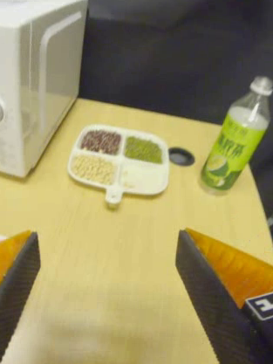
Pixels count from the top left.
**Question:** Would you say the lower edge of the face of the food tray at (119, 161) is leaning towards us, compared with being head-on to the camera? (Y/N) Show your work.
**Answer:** Normal (right, down, forward): [0.20, -0.67, -0.71]
Result: Y

